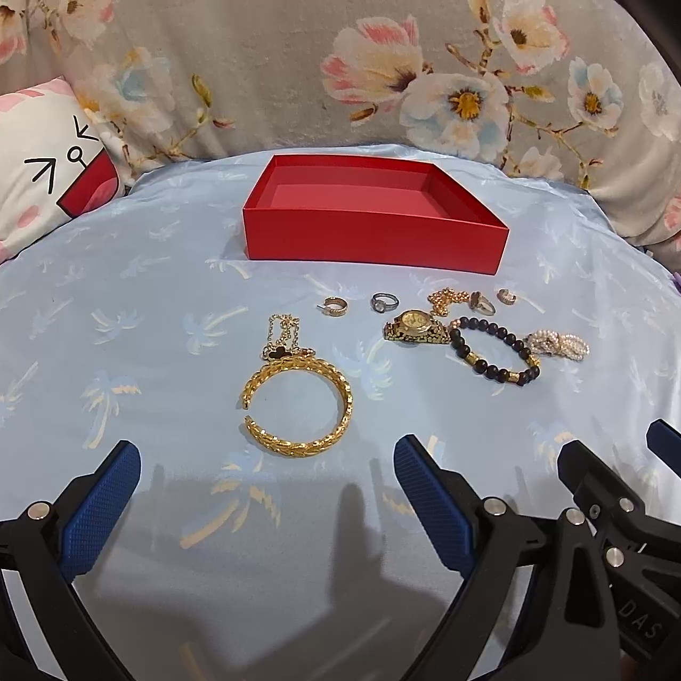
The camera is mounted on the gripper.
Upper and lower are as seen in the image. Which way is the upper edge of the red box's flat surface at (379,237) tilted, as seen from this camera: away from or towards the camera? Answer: Towards the camera.
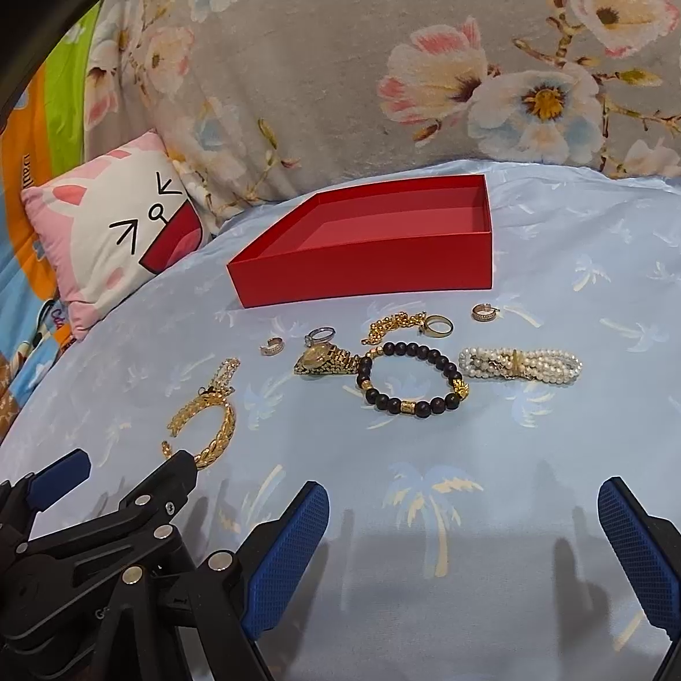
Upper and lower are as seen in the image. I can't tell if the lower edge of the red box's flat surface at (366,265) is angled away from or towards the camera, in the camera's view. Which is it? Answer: Away from the camera.
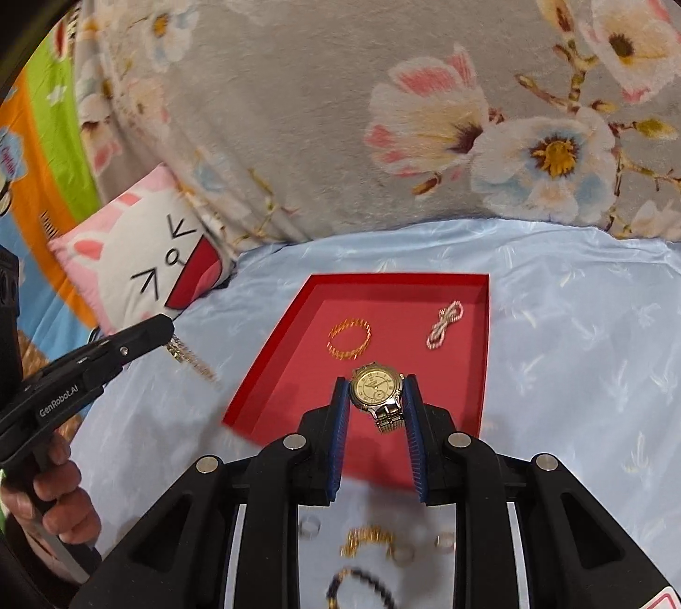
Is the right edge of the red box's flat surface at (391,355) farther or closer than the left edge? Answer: Closer.
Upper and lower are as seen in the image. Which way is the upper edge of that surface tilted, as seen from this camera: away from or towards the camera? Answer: Away from the camera.
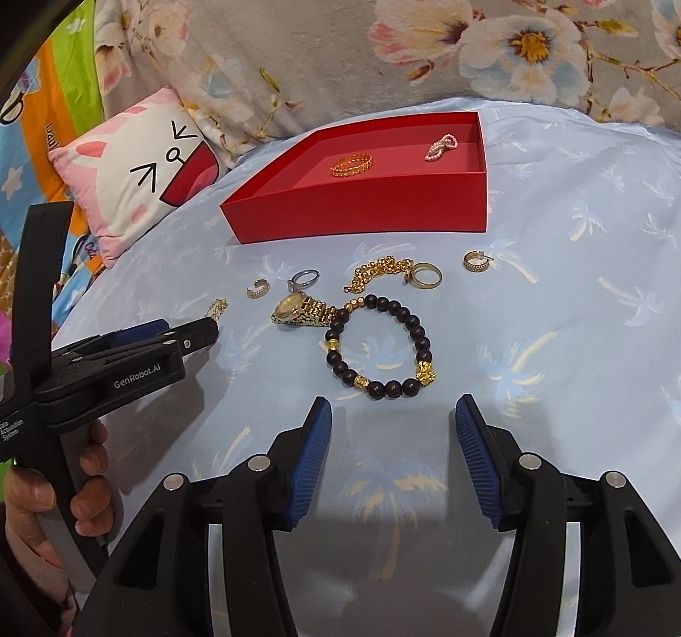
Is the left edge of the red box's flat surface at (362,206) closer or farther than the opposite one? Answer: Farther.
